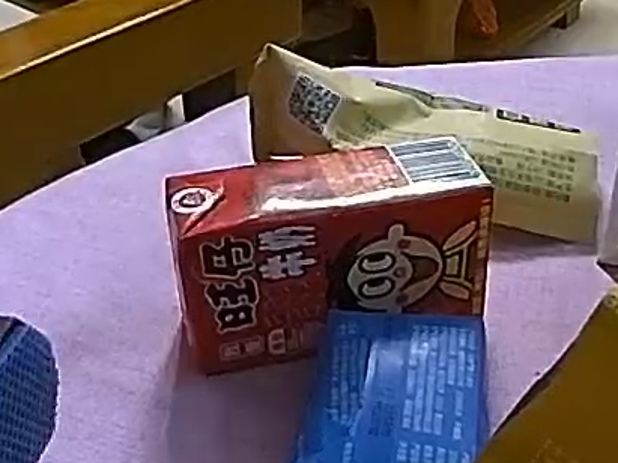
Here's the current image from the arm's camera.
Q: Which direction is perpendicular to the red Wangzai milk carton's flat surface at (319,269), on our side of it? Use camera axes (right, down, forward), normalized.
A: (0.12, 0.45, -0.89)
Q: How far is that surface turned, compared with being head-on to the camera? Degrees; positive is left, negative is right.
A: -9
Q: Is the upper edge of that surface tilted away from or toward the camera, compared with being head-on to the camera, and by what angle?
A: Toward by 29 deg
